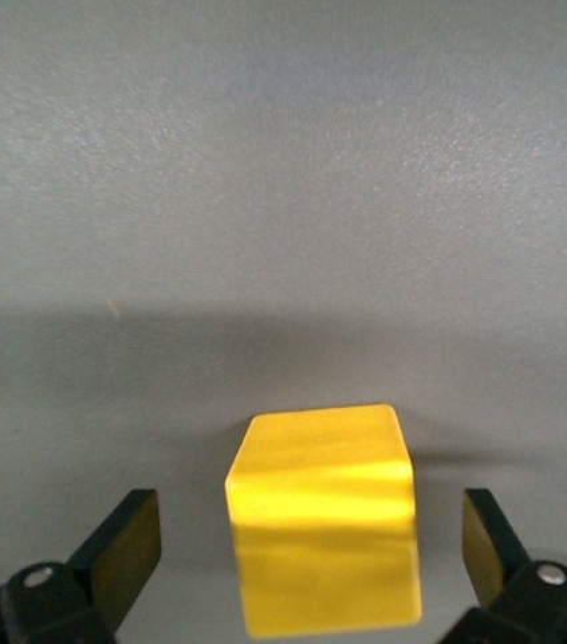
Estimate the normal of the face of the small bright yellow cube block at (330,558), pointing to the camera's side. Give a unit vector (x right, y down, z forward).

x=-0.05, y=0.16, z=-0.99

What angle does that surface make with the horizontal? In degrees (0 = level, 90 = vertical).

1 deg

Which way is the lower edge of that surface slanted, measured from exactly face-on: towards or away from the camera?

away

